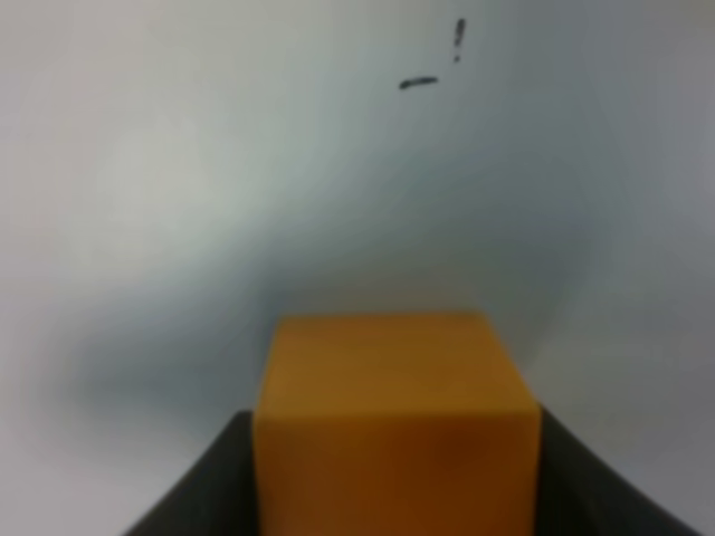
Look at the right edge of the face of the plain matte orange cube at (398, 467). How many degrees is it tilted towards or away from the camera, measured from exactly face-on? Away from the camera by 7°.
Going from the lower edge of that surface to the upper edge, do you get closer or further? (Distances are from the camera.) Closer.
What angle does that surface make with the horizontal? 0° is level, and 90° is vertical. 5°.
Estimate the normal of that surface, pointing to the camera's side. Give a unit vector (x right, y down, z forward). x=0.06, y=0.16, z=-0.98
